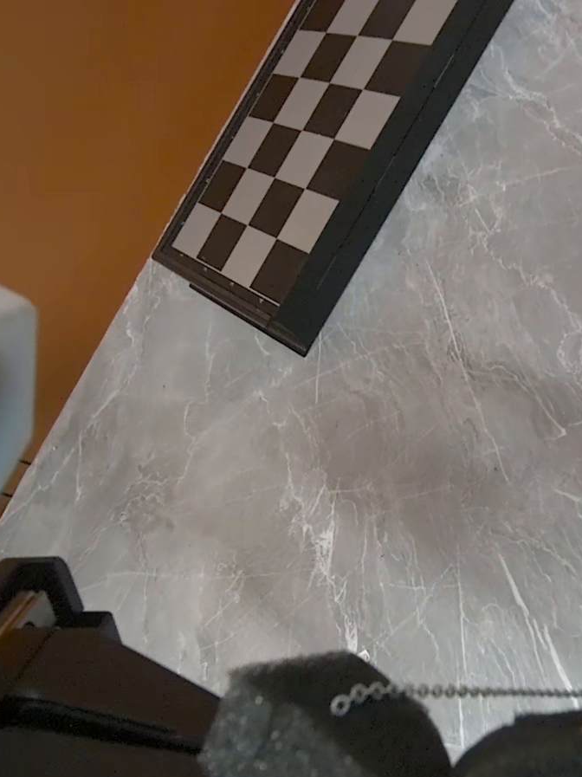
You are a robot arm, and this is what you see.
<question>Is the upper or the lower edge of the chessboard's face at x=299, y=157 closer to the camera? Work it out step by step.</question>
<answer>Normal (right, down, forward): x=-0.64, y=-0.41, z=-0.66
Result: Lower</answer>
